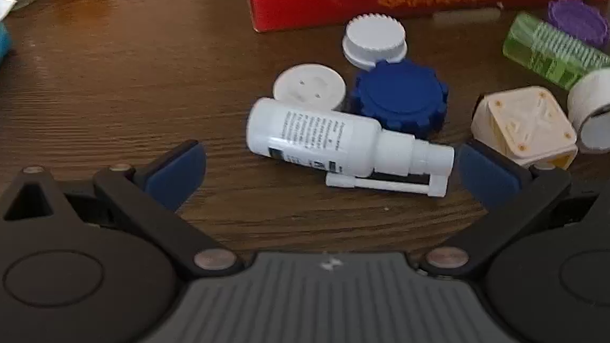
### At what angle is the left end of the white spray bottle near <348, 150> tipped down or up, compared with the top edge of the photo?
16 degrees up.

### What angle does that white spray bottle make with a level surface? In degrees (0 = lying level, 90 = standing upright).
11 degrees.

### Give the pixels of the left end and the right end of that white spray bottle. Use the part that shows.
<247, 118> and <450, 178>

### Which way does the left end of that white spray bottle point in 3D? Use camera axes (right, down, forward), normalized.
(-0.95, -0.30, 0.02)

